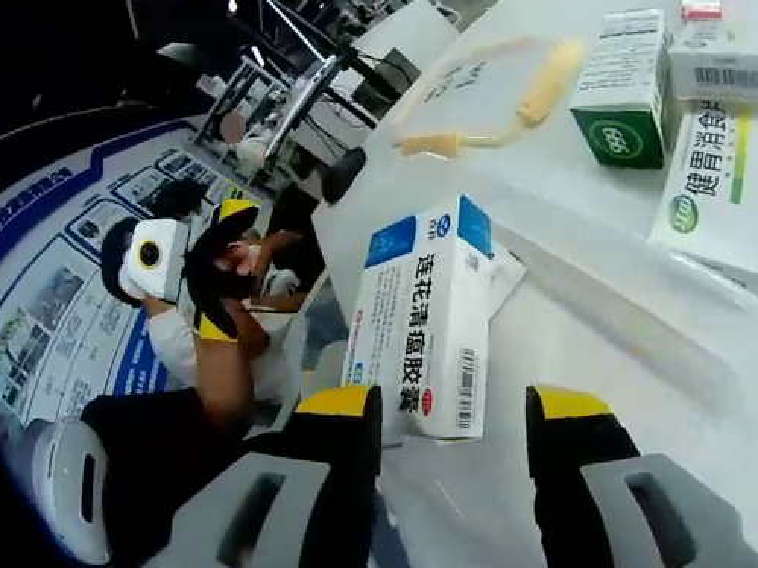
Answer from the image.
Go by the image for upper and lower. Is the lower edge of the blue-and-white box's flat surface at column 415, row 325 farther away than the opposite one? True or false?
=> False
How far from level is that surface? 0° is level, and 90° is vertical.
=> 1°
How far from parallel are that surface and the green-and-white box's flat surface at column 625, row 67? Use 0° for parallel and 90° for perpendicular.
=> 1°
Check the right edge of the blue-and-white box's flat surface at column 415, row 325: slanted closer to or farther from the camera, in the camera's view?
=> Closer to the camera
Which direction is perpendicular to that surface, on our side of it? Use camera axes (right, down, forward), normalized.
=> [-0.77, -0.36, -0.53]
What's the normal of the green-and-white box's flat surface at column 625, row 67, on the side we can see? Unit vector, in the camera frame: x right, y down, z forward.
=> [-0.75, -0.37, -0.54]
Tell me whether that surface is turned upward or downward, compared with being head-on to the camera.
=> Upward
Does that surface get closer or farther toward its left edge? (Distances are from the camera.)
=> Farther
